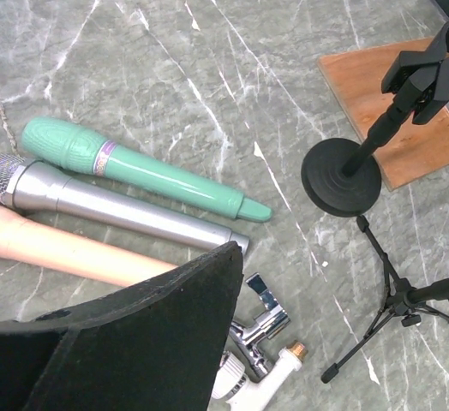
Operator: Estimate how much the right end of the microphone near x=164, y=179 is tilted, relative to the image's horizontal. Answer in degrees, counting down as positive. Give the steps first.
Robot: Ends: right x=270, y=216; left x=23, y=131
Result: 19
